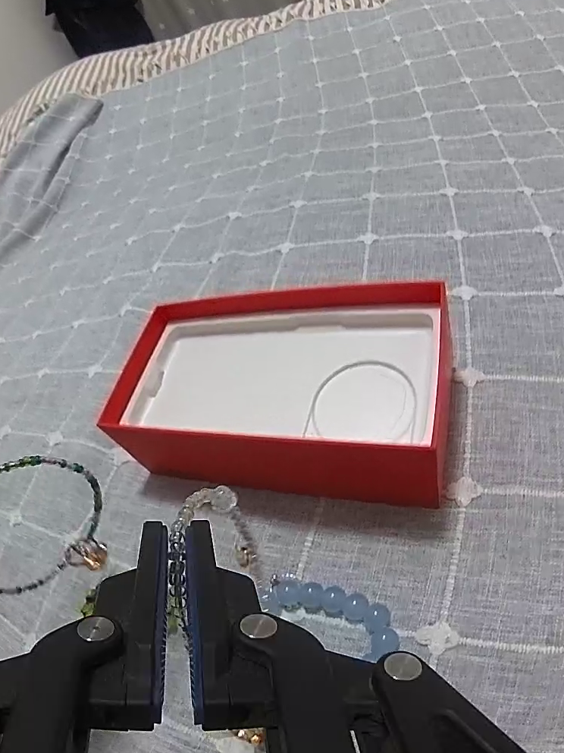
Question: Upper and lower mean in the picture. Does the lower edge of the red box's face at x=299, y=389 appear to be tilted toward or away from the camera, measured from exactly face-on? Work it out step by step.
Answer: Normal (right, down, forward): x=-0.36, y=-0.53, z=-0.77
Result: toward the camera

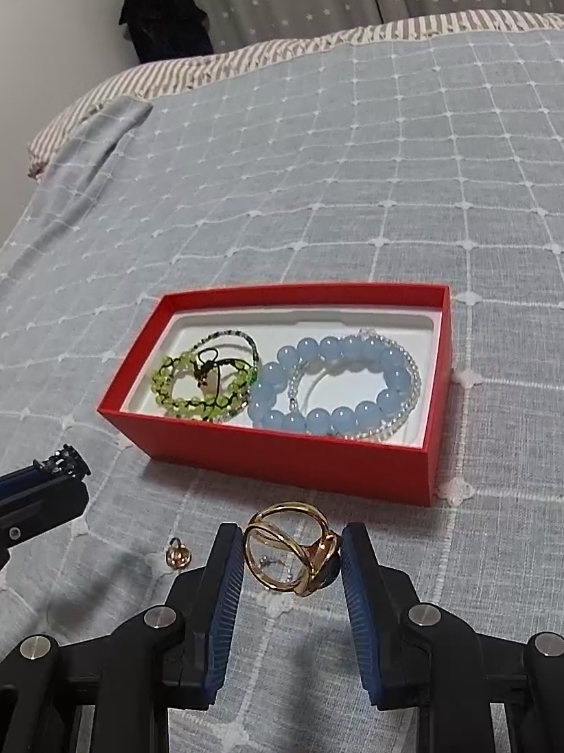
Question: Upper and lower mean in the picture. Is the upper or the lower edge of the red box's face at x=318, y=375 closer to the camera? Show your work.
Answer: Normal (right, down, forward): x=-0.37, y=-0.51, z=-0.78
Result: the lower edge

